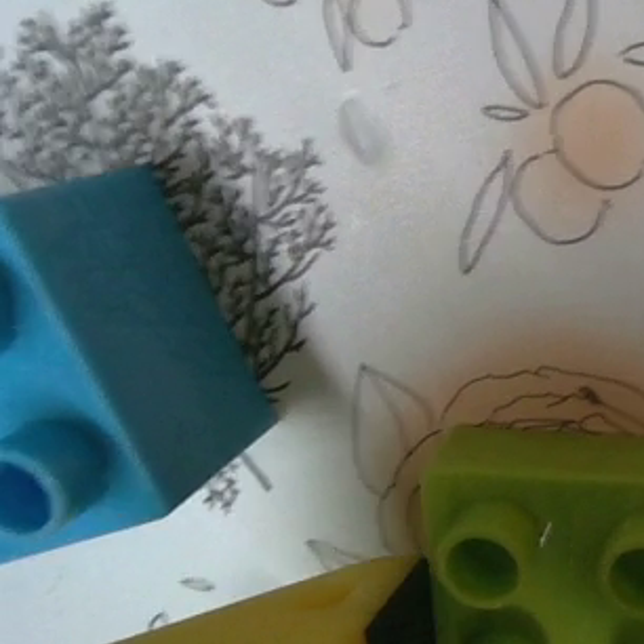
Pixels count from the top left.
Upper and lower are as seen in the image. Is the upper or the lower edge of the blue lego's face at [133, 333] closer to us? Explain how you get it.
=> Normal (right, down, forward): x=0.79, y=-0.26, z=-0.56
Result: the lower edge
